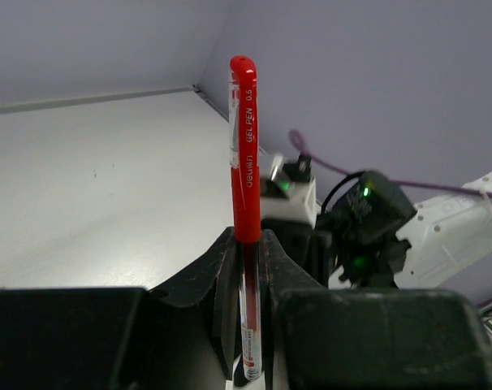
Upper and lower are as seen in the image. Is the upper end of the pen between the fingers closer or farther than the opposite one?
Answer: Closer
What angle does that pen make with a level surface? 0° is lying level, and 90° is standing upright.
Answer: 57°
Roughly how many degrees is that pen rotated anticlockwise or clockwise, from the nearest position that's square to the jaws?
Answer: 0°
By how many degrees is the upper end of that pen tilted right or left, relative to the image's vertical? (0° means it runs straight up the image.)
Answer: Left by 2°
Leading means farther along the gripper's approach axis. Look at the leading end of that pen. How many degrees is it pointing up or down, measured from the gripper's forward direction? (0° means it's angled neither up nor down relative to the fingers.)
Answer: Up by 66°
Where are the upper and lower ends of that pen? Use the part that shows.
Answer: (241,56) and (253,379)
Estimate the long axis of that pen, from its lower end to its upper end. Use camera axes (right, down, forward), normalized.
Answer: (-0.03, -0.90, -0.43)
